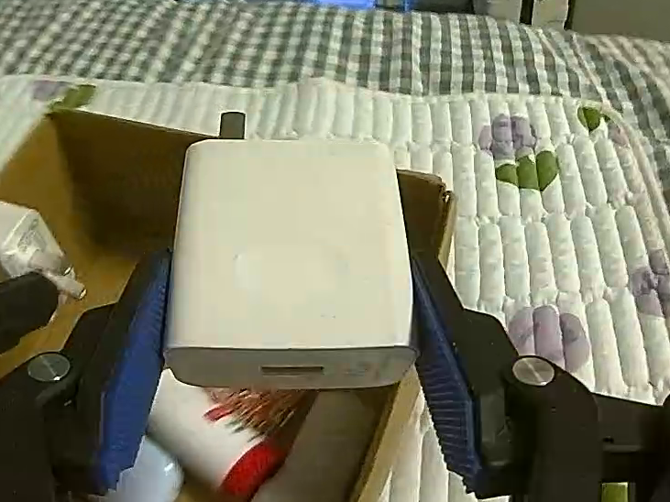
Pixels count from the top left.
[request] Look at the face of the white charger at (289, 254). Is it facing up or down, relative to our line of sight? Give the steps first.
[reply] Normal (right, down, forward): x=0.06, y=-0.39, z=-0.92
Result: Up.
